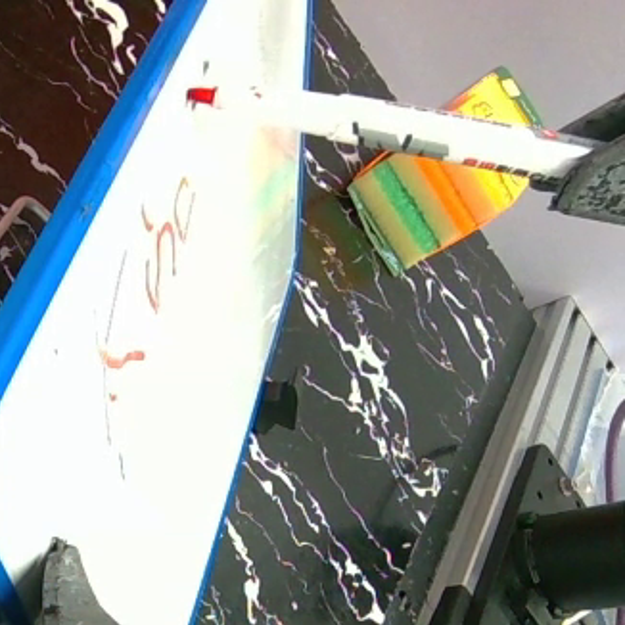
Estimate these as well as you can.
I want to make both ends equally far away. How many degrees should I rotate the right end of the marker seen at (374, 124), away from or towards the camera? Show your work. Ends: right (591, 160); left (187, 92)
Axis, left to right (right, down, forward): x=0.92, y=0.19, z=0.34
Result: turn it towards the camera by 21°
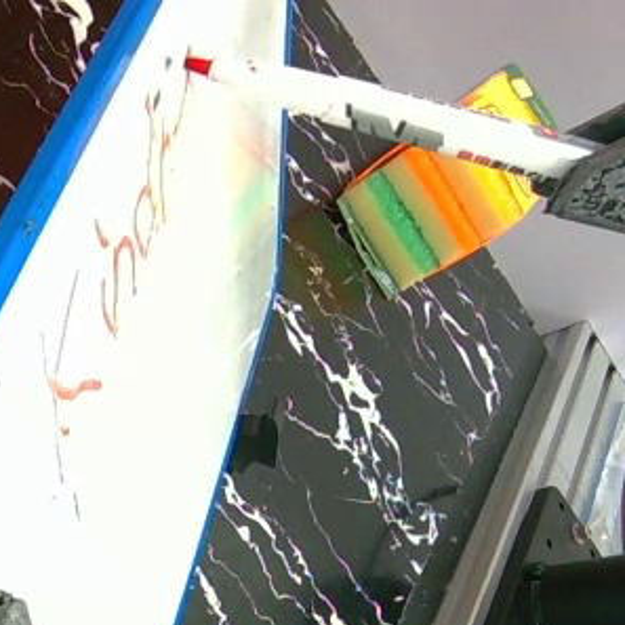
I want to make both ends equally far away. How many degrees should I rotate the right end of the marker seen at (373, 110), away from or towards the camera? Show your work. Ends: right (587, 166); left (186, 60)
Axis, left to right (right, down, forward): x=0.92, y=0.32, z=0.23
Result: turn it towards the camera by 12°
